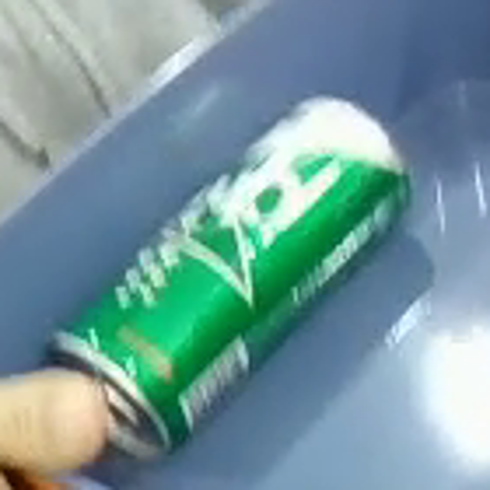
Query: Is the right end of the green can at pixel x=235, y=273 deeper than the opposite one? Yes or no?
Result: yes
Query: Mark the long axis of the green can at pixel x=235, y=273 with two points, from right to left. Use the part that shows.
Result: x=385, y=129 and x=89, y=420
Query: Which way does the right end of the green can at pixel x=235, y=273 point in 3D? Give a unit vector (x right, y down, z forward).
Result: [0.65, -0.65, 0.38]
